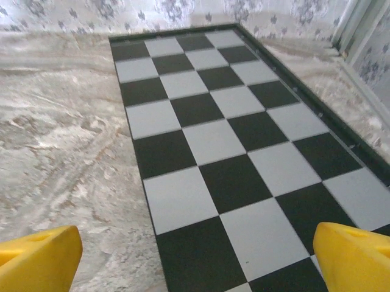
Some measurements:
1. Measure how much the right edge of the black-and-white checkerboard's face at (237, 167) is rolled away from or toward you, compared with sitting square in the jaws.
away by 3°
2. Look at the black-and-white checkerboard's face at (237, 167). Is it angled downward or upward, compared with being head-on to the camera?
up
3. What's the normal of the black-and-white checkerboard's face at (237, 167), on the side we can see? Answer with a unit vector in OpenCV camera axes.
(0.04, -0.64, -0.77)
